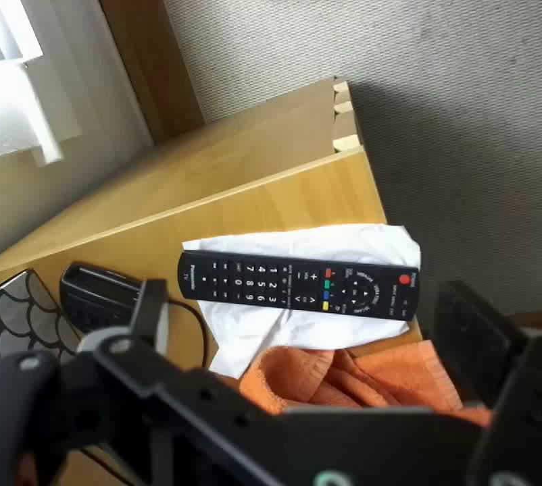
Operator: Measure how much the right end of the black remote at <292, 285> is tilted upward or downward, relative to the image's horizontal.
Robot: down by 7°
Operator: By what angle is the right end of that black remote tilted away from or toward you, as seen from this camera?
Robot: toward by 6°
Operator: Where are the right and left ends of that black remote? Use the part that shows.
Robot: <418, 299> and <177, 271>
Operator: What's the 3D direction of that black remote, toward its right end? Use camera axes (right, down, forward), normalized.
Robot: (0.98, 0.09, -0.15)
